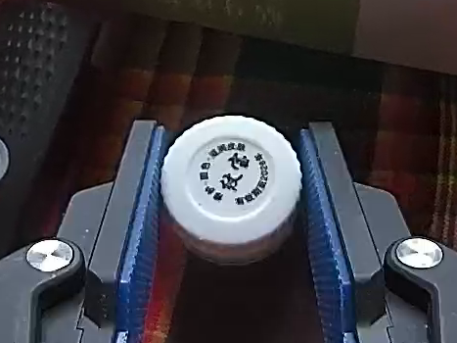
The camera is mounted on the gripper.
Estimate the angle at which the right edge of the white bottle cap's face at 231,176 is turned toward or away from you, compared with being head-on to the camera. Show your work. Normal (right, down, forward): x=-0.11, y=-0.31, z=-0.94
Result: toward by 6 deg
